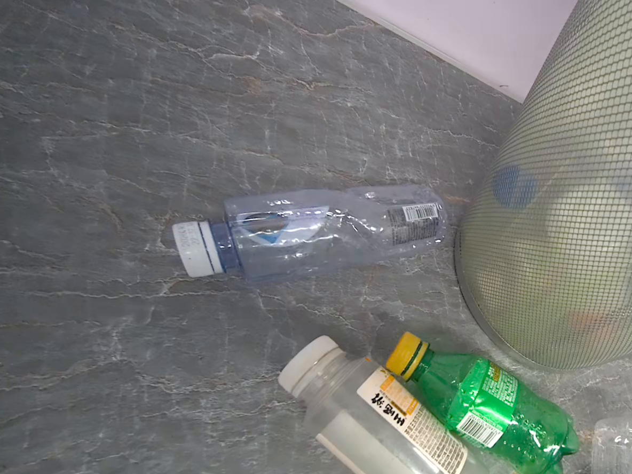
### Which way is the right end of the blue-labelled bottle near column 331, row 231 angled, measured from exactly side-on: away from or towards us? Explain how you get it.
Ends: right column 448, row 216; left column 178, row 251
Axis, left to right (right, down, forward): [0.97, -0.18, 0.17]
Result: away

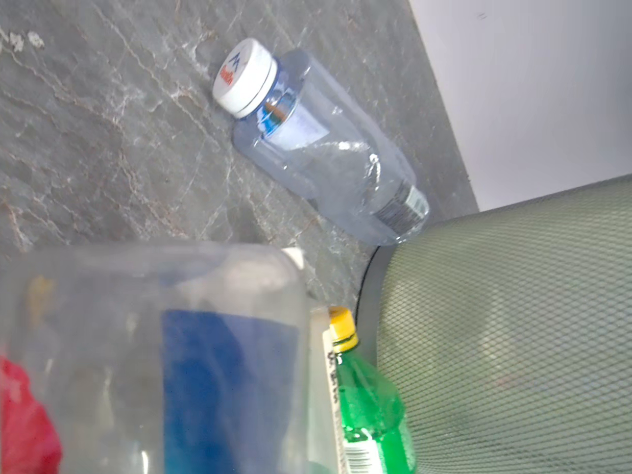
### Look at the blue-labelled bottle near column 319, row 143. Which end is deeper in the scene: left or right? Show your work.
Ends: right column 414, row 235; left column 228, row 55
Axis, left to right (right, down, forward): [0.58, 0.48, 0.66]
Result: right

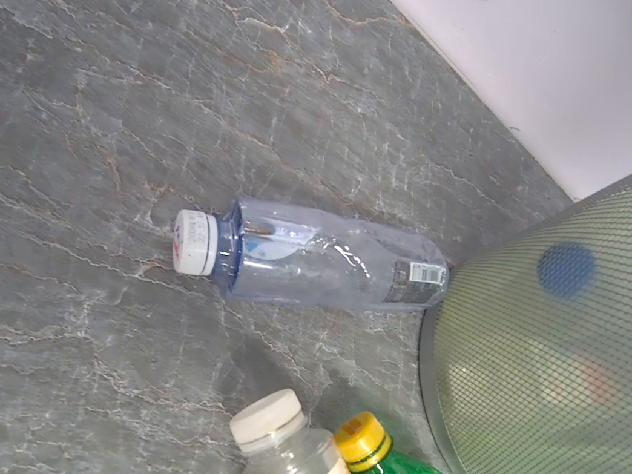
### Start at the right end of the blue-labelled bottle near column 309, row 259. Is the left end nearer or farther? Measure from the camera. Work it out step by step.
Ends: left column 174, row 240; right column 448, row 279
Axis, right to left (right, down, forward): [-0.90, -0.14, -0.42]
Result: nearer

